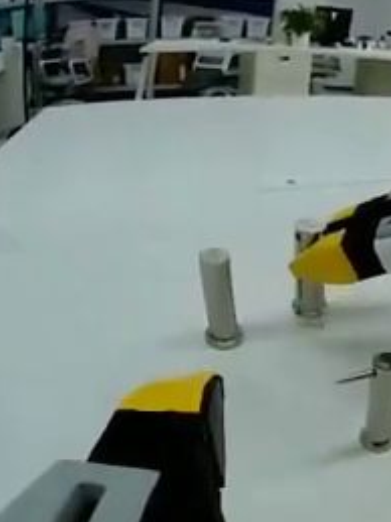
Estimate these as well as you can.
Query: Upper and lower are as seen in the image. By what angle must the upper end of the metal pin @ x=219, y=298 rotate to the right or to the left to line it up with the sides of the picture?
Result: Turn it to the right by 7 degrees
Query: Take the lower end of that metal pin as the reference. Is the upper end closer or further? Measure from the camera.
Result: Closer
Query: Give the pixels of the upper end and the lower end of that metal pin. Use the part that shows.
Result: x=214, y=248 and x=226, y=348
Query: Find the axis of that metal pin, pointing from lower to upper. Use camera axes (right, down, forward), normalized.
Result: [-0.09, -0.86, -0.50]
